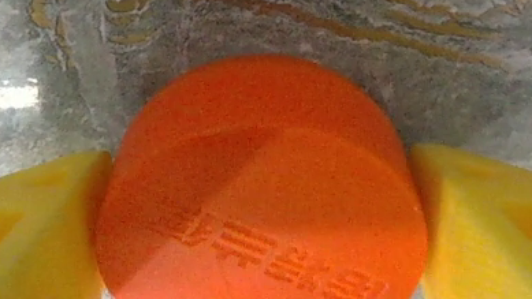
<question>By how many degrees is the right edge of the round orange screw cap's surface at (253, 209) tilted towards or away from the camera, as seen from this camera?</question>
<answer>away by 1°</answer>
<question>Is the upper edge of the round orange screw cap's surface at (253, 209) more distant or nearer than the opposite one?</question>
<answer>nearer</answer>
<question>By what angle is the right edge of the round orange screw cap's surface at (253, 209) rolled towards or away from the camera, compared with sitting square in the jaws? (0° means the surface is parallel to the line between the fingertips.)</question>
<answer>away by 1°</answer>
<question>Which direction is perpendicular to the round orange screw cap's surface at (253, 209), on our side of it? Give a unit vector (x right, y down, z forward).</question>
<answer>[0.03, 0.63, -0.78]</answer>
